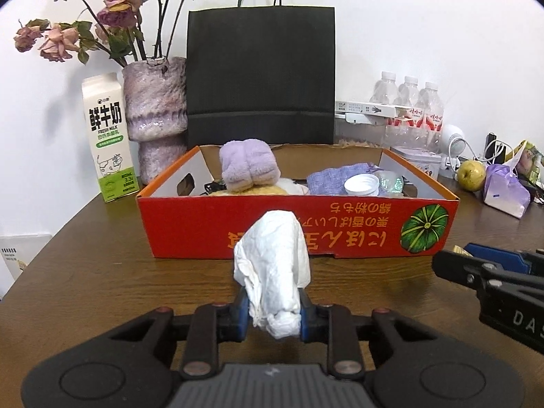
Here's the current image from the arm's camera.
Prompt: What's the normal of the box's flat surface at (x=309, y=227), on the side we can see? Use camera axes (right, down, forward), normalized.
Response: (-0.01, 0.46, -0.89)

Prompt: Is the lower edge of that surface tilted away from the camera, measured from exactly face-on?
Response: yes

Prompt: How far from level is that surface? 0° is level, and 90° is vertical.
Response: 88 deg

